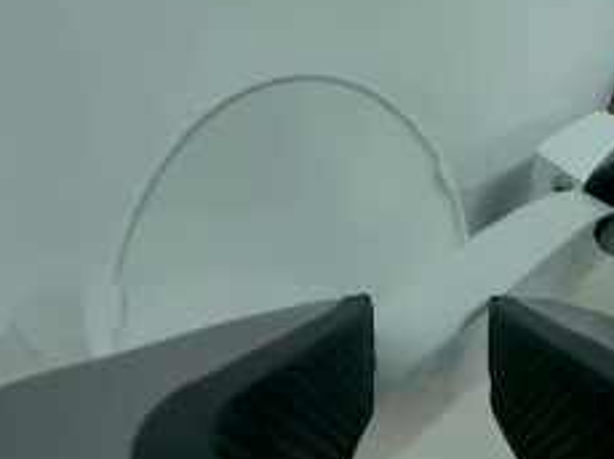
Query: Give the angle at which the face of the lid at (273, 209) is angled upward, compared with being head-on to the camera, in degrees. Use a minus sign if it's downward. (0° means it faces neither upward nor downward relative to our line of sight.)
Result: -27
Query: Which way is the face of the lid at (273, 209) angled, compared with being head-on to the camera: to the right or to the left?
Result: right
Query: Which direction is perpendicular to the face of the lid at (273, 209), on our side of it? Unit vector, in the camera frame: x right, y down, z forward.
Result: [0.44, 0.46, -0.78]
